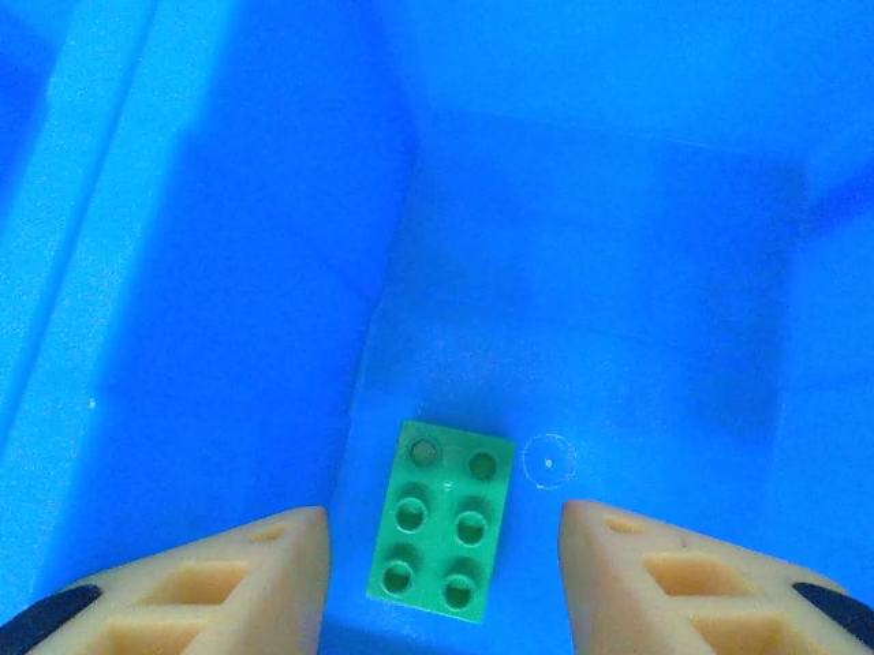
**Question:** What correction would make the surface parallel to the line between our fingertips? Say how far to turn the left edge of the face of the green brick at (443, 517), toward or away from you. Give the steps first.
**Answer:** Normal (right, down, forward): x=-0.10, y=-0.20, z=-0.98
Line between the fingertips: x=1.00, y=-0.02, z=-0.01
Result: turn it 5 deg toward me

